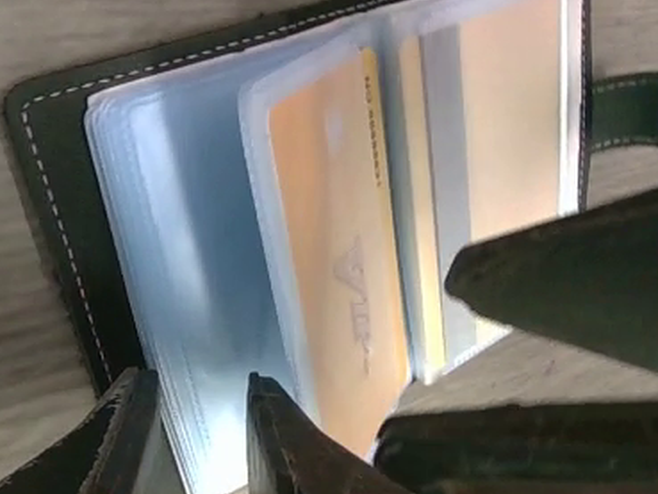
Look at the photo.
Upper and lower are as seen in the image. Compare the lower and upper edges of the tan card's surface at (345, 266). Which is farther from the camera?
Lower
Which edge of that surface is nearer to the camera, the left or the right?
Left
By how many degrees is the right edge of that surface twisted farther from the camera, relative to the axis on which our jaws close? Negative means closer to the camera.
35
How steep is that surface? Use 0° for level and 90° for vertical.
7°
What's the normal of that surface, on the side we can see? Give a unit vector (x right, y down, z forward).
x=0.70, y=0.15, z=-0.70
